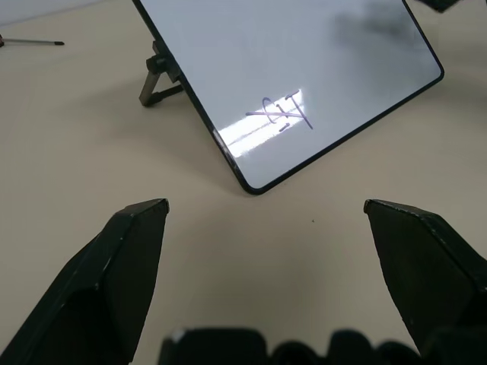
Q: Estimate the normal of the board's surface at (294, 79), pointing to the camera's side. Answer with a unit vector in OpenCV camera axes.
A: [0.36, -0.18, -0.92]
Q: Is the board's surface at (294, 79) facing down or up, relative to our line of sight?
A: up
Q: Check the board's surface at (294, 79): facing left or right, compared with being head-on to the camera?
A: right
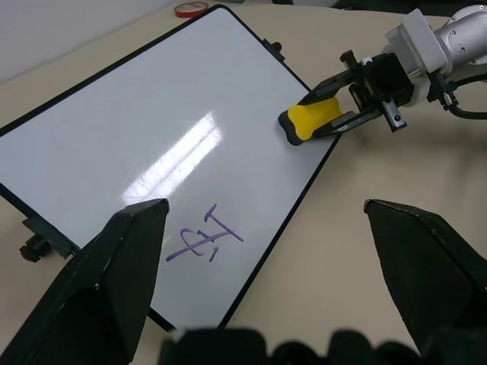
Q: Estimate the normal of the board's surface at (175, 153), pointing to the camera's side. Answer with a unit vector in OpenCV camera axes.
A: [0.46, -0.36, -0.81]
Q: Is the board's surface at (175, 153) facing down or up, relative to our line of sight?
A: up
